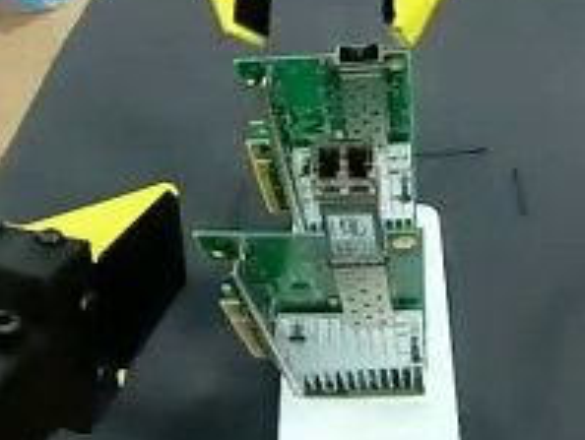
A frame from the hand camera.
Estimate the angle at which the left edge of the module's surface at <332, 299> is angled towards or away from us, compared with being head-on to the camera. Away from us by 2 degrees.
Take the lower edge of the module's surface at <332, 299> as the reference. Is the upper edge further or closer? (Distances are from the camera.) Closer.
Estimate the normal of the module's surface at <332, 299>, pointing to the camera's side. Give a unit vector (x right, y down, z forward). [-0.07, 0.77, -0.64]
